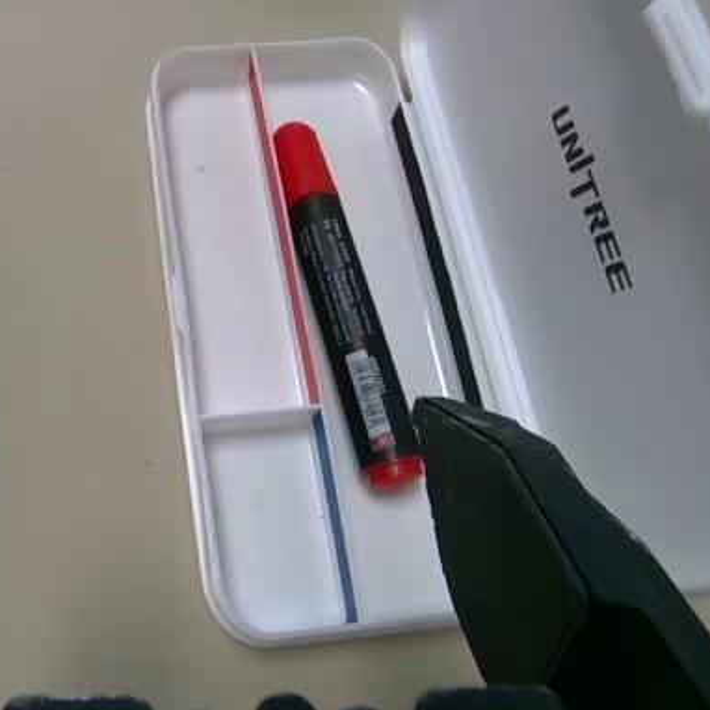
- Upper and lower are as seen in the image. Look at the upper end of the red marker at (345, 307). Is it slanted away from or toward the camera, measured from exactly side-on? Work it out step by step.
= Ends: upper (290, 122); lower (398, 490)
Axis, lower to upper (right, down, forward): (-0.26, -0.91, 0.32)
Result: Away
